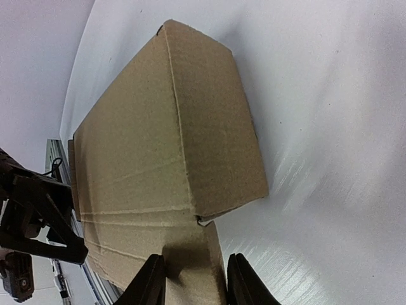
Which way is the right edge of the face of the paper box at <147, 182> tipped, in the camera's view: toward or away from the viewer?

toward

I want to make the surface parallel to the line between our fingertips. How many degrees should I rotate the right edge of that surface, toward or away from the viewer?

turn it 44° away from the viewer

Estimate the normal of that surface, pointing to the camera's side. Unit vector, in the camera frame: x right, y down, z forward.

[-0.68, 0.01, -0.73]

